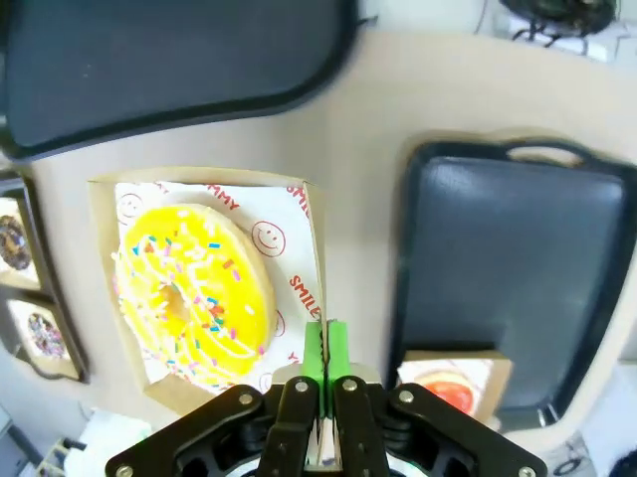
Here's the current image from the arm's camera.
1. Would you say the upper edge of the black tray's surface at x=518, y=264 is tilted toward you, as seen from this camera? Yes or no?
Yes
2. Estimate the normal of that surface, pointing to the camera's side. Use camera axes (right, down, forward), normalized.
x=-0.12, y=0.38, z=-0.92
